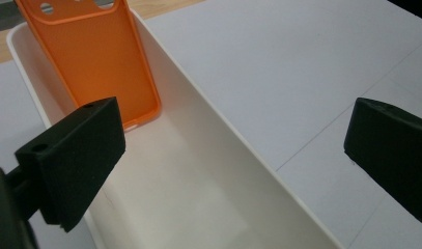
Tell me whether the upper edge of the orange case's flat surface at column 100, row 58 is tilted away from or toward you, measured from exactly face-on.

Toward

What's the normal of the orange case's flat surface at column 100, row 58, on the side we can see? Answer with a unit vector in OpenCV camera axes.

(0.48, 0.38, -0.79)

